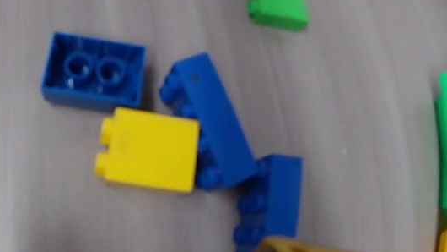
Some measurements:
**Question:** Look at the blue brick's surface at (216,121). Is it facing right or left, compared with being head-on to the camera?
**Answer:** Right.

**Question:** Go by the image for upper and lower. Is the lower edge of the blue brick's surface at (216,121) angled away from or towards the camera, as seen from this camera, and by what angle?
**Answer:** Towards the camera by 15 deg.

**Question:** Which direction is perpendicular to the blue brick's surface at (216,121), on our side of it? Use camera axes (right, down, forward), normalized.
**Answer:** (0.35, -0.23, -0.91)

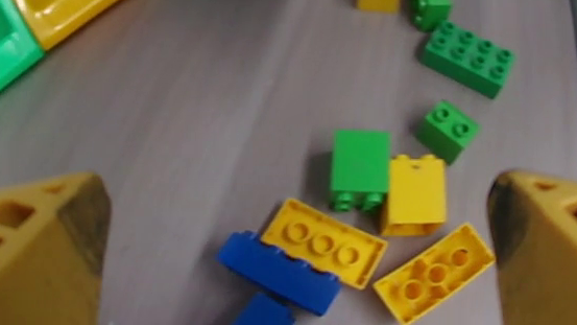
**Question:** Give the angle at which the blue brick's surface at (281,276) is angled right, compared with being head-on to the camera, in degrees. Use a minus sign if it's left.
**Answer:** -2

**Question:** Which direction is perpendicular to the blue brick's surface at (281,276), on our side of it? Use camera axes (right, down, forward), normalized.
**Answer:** (-0.03, -0.40, -0.92)

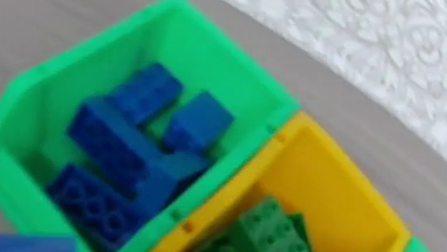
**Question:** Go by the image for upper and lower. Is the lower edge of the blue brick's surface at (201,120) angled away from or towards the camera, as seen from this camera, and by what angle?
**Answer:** Towards the camera by 34 deg.

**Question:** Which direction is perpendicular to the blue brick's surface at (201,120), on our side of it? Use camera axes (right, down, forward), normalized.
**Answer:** (0.35, -0.52, -0.78)

